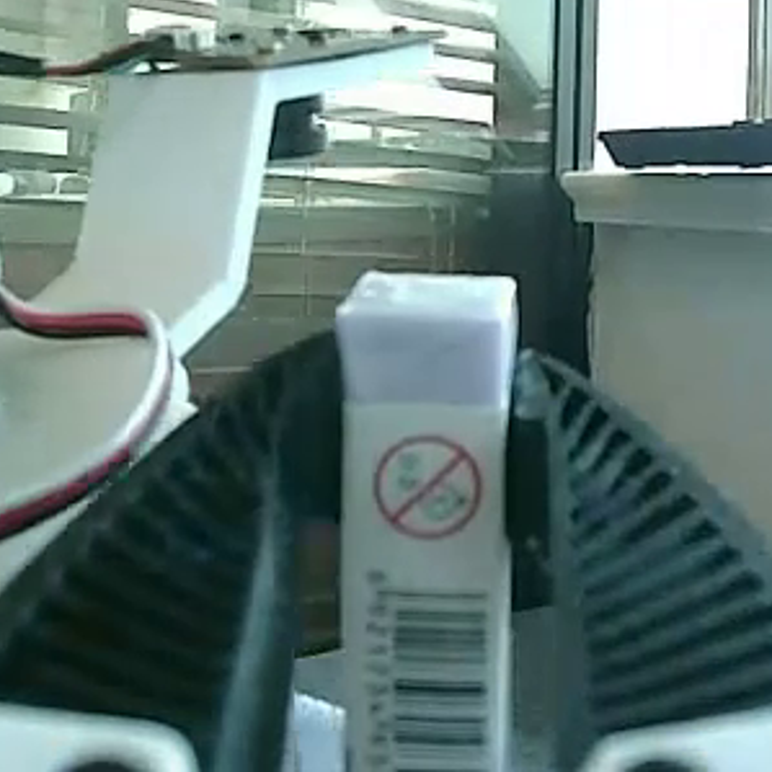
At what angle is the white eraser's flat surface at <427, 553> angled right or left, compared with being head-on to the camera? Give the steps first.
Normal (right, down, forward): (-0.12, 0.34, -0.93)
Result: 6° left.
